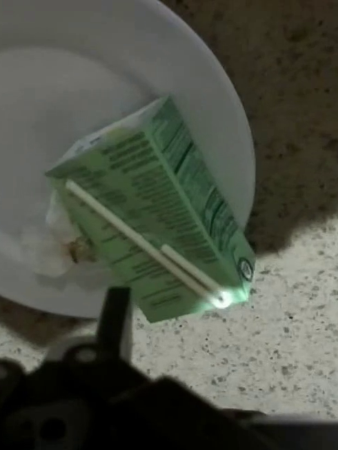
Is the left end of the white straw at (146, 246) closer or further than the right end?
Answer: closer
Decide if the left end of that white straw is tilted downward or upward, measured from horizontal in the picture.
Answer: up
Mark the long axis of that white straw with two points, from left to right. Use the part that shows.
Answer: (66, 181) and (224, 309)
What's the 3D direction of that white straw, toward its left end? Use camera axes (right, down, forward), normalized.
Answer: [-0.76, -0.63, -0.17]
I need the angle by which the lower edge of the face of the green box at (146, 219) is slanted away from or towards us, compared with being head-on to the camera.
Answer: away by 35 degrees
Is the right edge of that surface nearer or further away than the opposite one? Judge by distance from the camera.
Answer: nearer
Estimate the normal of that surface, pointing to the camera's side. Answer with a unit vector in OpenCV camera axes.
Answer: [-0.24, 0.57, -0.79]
